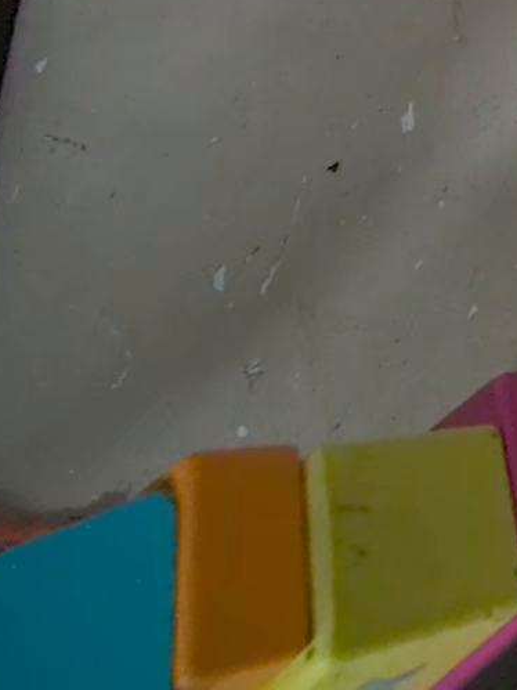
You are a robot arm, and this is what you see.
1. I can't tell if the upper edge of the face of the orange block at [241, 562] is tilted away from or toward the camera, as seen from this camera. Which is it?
away
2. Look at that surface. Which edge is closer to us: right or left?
the left edge
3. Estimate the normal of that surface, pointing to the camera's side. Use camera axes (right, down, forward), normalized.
x=0.43, y=-0.47, z=-0.77
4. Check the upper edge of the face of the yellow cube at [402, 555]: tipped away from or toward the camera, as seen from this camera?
away
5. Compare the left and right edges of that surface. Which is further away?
the right edge
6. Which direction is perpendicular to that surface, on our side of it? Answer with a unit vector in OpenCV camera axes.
x=0.45, y=-0.41, z=-0.79
